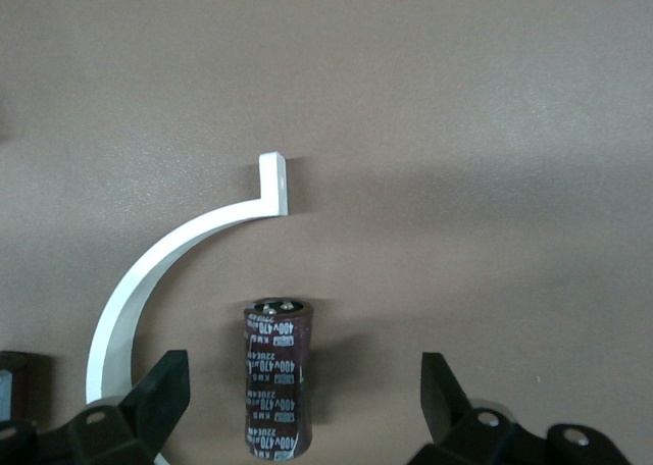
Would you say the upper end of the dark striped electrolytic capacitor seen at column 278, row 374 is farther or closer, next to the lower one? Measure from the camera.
closer
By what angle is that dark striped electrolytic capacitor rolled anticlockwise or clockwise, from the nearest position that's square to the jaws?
3° clockwise
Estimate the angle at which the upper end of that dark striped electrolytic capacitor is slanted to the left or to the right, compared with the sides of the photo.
1° right
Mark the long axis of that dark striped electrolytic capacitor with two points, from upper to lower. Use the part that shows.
column 280, row 298 and column 276, row 461
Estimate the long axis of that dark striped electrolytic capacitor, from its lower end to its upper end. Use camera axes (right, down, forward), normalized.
x=0.03, y=-0.99, z=-0.10
